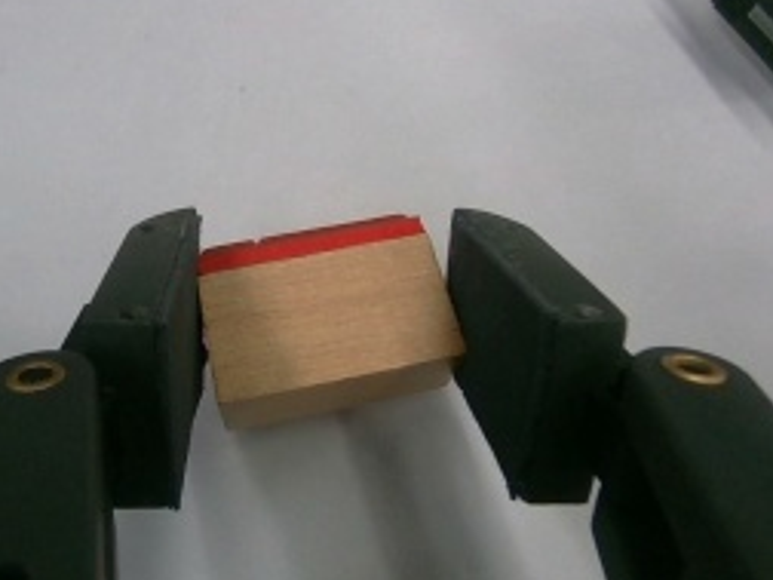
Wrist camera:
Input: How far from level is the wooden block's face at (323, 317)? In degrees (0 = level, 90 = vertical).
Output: 5 degrees
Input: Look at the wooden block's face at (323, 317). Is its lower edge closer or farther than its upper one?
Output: closer
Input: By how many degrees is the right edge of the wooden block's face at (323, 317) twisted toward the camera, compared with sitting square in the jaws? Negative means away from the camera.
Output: -1
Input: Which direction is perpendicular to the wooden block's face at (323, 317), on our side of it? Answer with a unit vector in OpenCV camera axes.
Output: (0.17, -0.40, -0.90)
